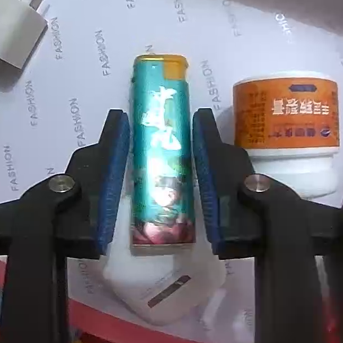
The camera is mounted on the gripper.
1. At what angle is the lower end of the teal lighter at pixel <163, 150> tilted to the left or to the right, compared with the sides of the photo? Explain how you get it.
Ends: lower <165, 245>; upper <162, 54>
Result: Right by 1°.
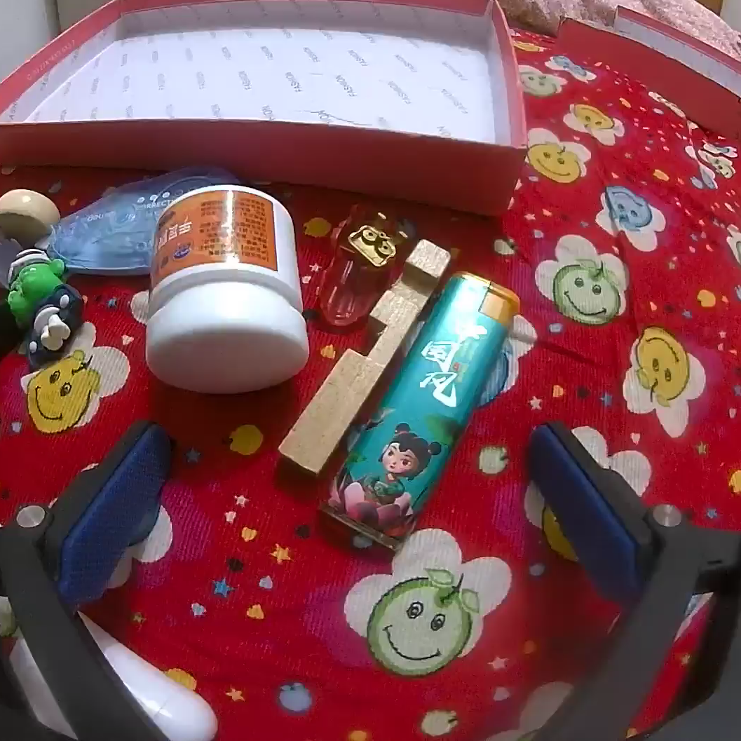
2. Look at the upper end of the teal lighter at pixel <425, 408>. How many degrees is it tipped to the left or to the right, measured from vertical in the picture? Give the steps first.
Ends: upper <487, 279>; lower <356, 532>
Result: Right by 27°.
